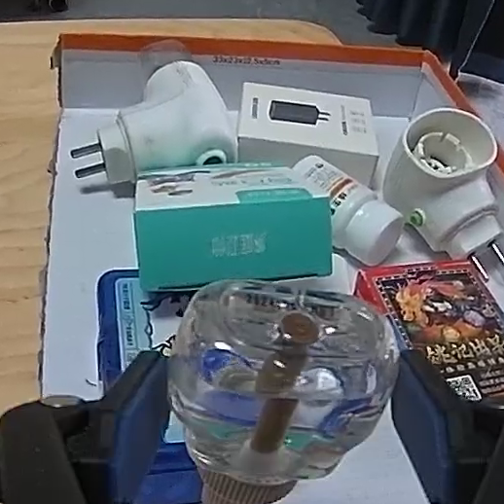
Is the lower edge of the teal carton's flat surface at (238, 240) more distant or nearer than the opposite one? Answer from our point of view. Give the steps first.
Normal (right, down, forward): [0.14, 0.18, -0.97]
Result: More distant
